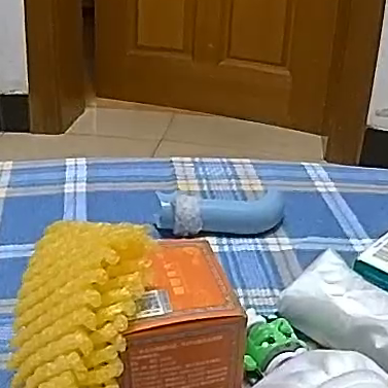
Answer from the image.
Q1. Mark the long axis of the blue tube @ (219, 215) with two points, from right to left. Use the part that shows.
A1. (284, 215) and (154, 216)

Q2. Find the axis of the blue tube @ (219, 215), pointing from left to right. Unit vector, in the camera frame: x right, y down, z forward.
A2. [0.97, -0.01, 0.22]

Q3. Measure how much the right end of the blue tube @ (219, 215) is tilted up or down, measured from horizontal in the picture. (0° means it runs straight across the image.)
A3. 0°

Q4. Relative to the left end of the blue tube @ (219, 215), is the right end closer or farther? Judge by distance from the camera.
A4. farther

